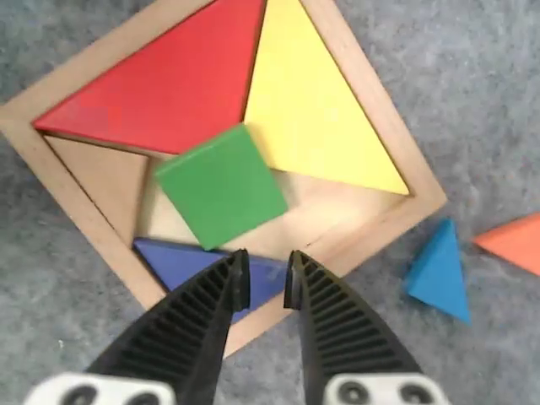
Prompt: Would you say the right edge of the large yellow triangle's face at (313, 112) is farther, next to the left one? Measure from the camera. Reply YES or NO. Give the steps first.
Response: Normal (right, down, forward): x=0.11, y=0.15, z=-0.98
Result: YES

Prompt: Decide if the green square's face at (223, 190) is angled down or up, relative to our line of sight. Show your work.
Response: Normal (right, down, forward): x=0.02, y=0.30, z=-0.95
Result: Down.

